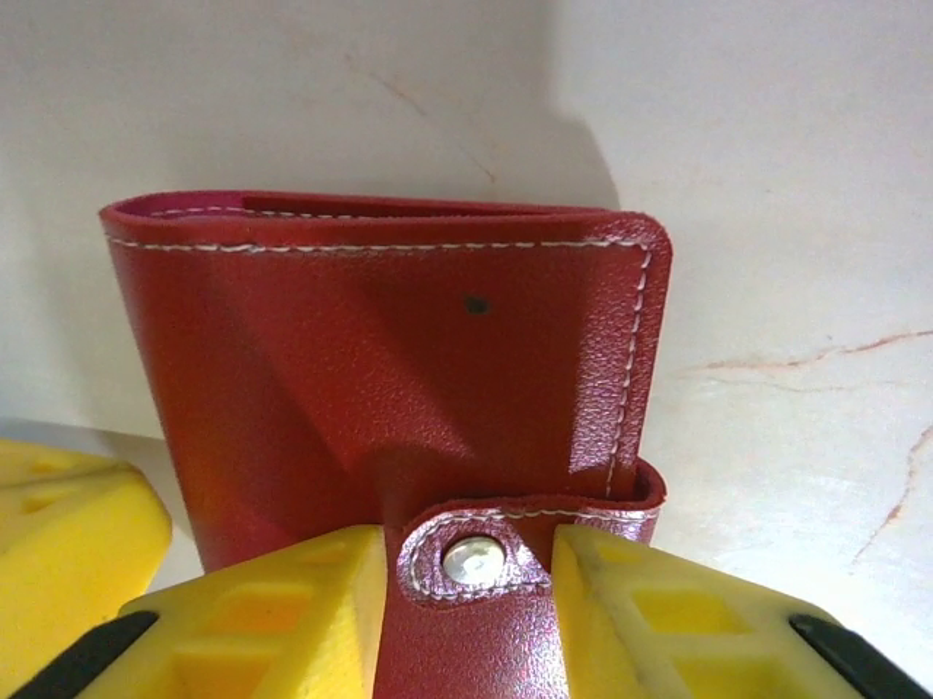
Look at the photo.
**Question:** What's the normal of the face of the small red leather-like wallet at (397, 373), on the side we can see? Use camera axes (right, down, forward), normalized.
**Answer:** [0.02, 0.44, -0.90]

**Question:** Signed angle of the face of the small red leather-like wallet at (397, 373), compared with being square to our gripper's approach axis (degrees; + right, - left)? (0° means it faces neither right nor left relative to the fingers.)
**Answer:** 1

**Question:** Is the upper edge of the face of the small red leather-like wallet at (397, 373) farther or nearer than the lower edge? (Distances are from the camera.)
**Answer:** nearer

